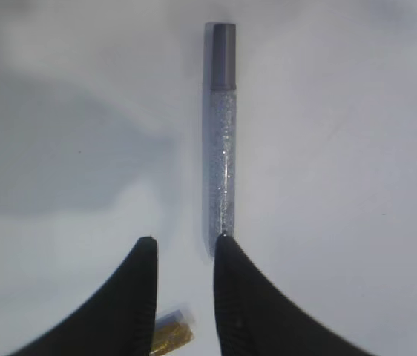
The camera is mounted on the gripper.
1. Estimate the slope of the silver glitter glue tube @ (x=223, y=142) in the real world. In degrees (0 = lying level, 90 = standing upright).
1 degree
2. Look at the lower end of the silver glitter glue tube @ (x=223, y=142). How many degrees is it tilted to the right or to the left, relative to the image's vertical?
0 degrees
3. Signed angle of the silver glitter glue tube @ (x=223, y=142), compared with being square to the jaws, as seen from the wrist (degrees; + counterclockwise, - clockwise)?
2
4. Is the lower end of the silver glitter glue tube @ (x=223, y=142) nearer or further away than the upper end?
Further away
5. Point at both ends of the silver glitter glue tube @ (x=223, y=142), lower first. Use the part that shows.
(x=222, y=255) and (x=223, y=23)
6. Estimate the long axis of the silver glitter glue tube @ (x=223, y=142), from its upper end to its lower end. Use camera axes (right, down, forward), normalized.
(0.00, 0.97, 0.23)
